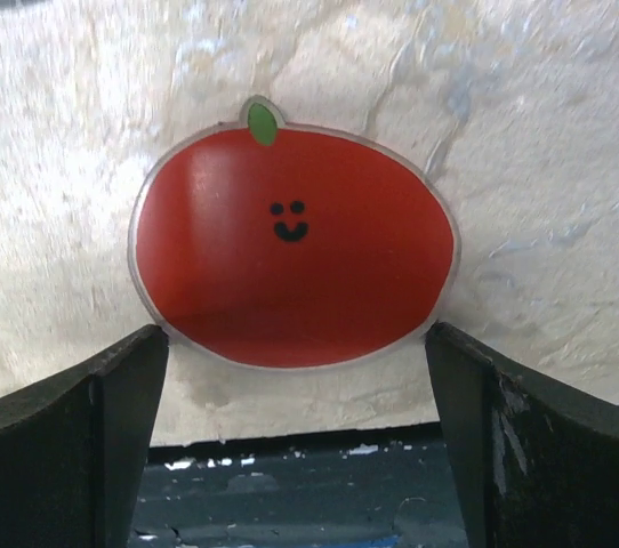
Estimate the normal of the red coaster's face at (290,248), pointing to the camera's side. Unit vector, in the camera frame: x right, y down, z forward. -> [0.01, 0.51, -0.86]
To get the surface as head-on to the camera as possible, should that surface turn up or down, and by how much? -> Turn it 28° up.
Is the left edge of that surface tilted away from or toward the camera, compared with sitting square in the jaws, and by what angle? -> 0°.
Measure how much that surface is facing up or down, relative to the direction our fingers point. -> 19° up.
